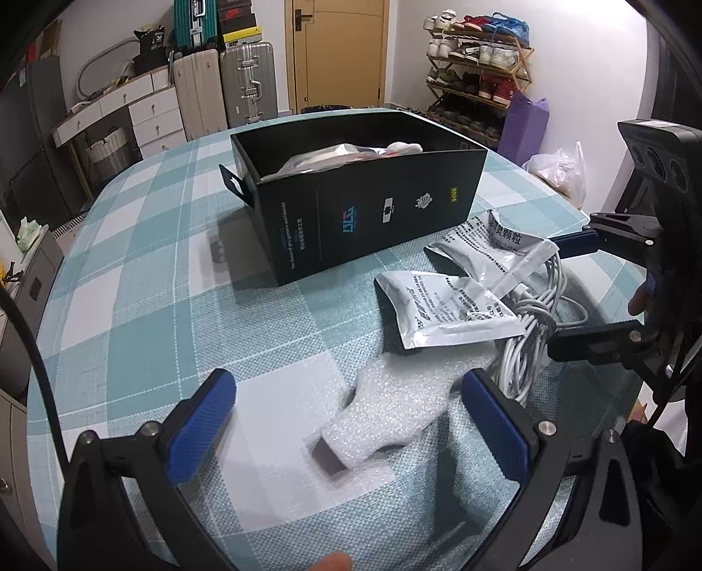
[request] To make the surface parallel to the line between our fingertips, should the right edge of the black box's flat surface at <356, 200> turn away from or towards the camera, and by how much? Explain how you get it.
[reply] Normal (right, down, forward): (0.47, 0.66, -0.58)
Line between the fingertips: (1.00, 0.01, 0.02)
Result: turn it towards the camera by 28°
